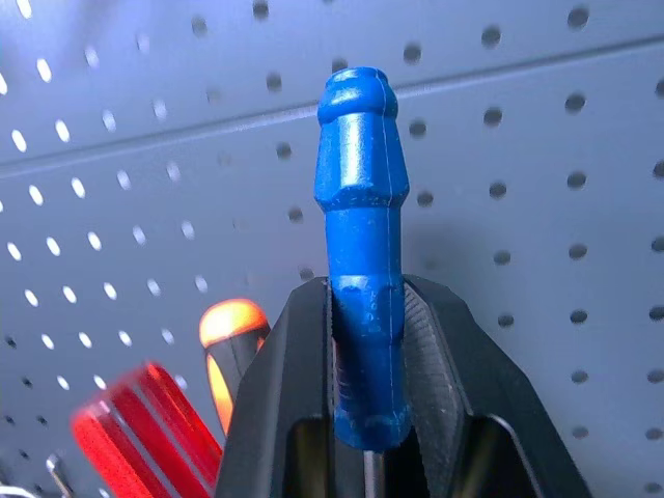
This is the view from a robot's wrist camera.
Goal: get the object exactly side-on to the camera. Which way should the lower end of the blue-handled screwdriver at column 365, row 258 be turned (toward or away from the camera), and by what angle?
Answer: turn it toward the camera by 1°
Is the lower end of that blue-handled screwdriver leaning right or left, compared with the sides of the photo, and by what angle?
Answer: right by 2°
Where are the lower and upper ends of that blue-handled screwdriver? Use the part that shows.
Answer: column 372, row 451 and column 358, row 67
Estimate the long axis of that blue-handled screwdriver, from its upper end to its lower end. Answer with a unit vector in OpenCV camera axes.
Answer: x=0.04, y=1.00, z=-0.01
